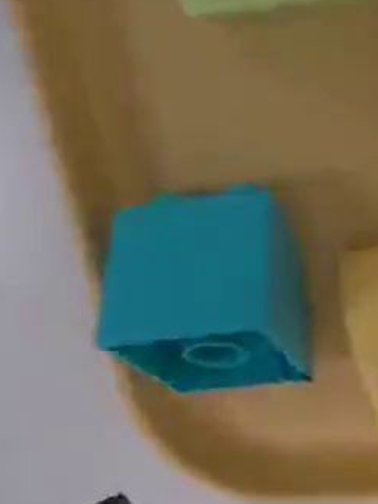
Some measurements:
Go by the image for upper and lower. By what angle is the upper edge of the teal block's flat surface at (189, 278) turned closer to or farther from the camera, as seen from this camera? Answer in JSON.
{"direction": "farther", "degrees": 27}
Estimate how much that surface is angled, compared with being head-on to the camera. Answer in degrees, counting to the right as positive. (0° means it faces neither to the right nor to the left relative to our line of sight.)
-27
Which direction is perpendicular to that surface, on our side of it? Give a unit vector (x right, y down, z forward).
x=-0.41, y=-0.45, z=-0.79
